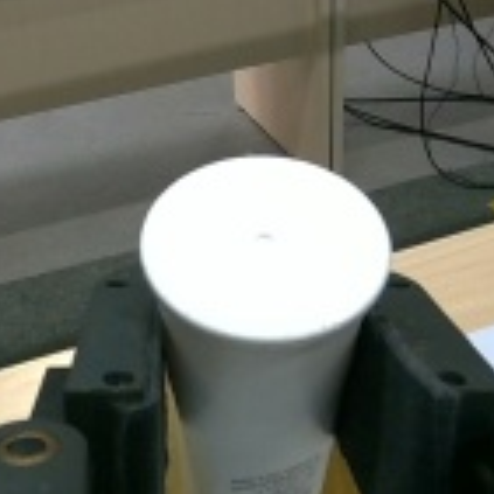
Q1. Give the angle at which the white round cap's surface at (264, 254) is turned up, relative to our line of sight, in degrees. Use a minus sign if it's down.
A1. 38

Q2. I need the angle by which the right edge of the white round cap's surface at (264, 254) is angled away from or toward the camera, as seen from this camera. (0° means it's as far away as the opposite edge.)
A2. Away from the camera by 4 degrees.

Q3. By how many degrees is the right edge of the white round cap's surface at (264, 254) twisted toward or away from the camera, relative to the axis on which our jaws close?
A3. Toward the camera by 1 degree.

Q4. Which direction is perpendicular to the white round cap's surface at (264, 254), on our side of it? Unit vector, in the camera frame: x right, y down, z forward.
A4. x=0.04, y=-0.62, z=-0.78

